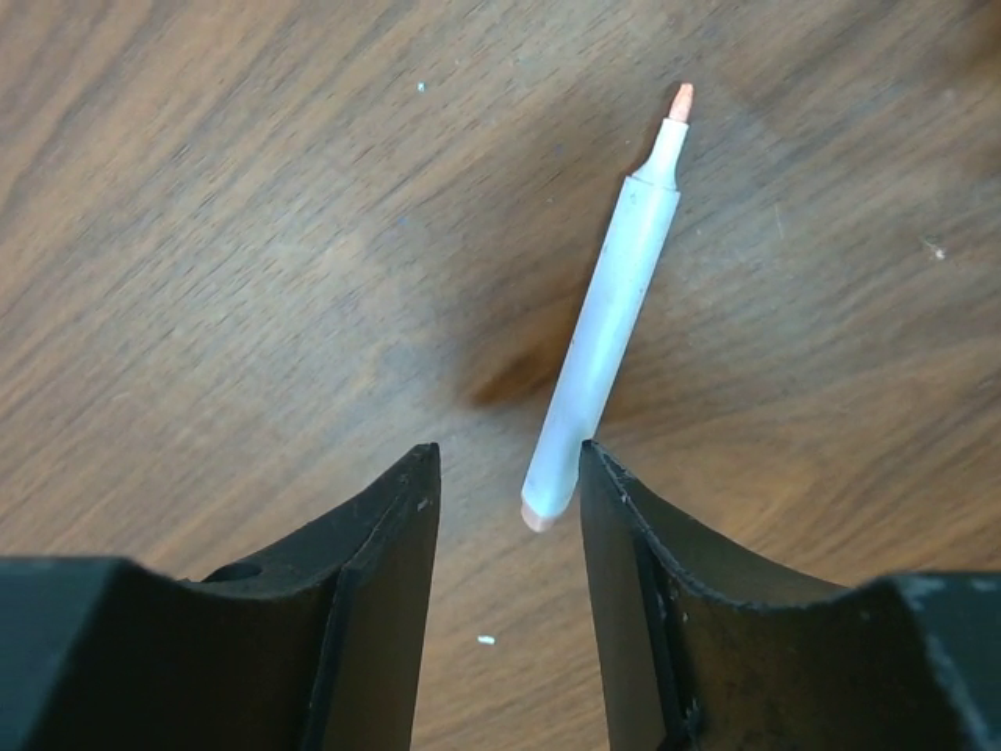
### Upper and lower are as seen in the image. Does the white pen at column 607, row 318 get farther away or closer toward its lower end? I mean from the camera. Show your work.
Ends: lower column 533, row 529; upper column 689, row 84
Axis, upper to lower (right, down, forward): x=-0.25, y=0.88, z=0.39
Result: Farther away.

